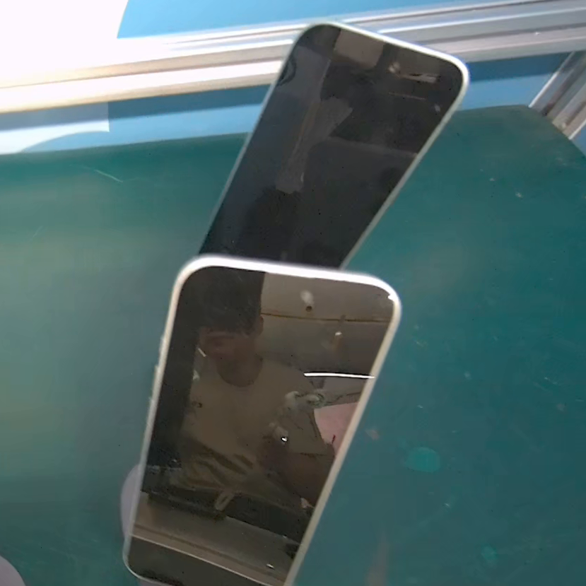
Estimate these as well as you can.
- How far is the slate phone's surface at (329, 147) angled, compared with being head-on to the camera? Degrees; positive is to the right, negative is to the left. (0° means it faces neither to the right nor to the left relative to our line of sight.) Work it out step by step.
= Normal (right, down, forward): [-0.19, 0.38, -0.91]
Result: -8
